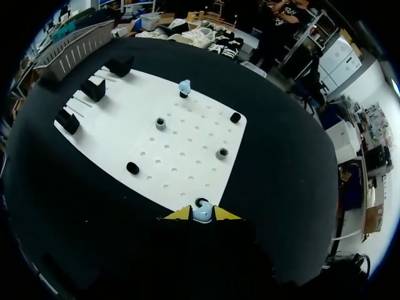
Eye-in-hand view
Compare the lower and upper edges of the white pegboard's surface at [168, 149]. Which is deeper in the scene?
The upper edge
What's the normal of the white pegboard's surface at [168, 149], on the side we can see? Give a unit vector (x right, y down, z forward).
x=0.21, y=-0.35, z=-0.91
